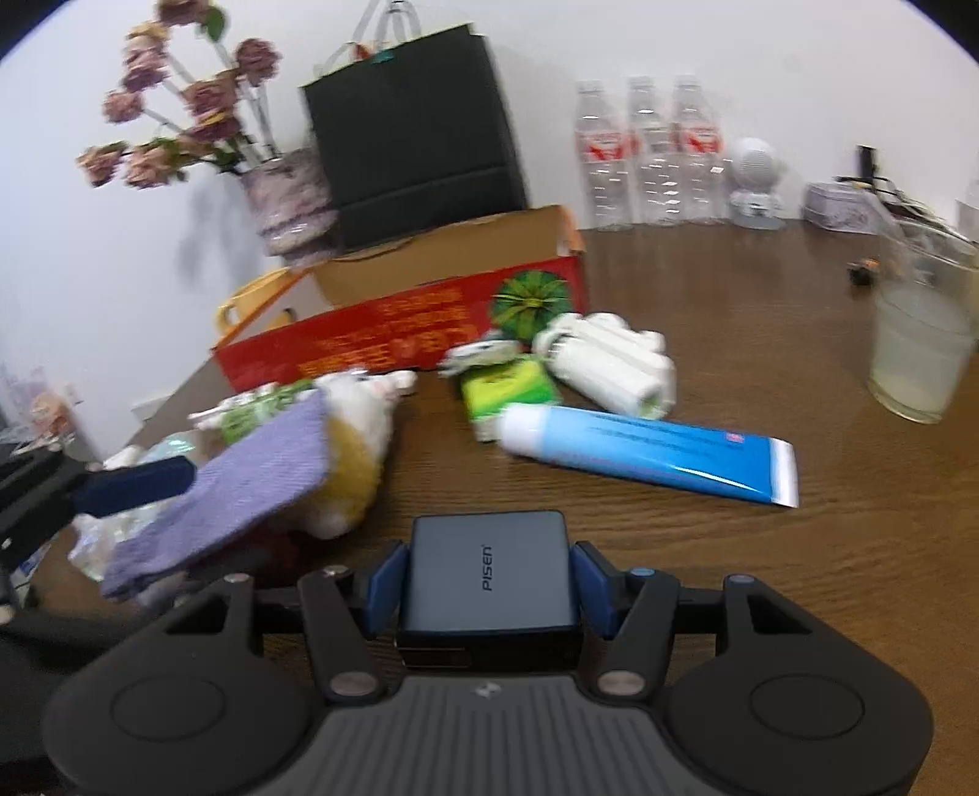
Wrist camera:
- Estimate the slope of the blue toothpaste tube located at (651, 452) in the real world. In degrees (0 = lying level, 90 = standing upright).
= 8 degrees
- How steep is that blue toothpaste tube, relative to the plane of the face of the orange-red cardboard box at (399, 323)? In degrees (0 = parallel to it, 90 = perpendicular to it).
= 17 degrees
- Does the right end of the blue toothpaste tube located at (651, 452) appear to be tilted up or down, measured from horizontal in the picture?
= Down
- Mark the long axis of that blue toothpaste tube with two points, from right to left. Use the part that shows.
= (802, 481) and (498, 424)
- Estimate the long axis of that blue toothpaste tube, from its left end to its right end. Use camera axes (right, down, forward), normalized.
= x=0.92, y=0.14, z=-0.36
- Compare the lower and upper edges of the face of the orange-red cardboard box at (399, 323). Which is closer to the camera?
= Upper
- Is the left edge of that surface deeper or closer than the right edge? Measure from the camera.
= Deeper
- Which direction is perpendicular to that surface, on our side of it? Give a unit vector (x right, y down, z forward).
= x=-0.07, y=0.60, z=-0.79
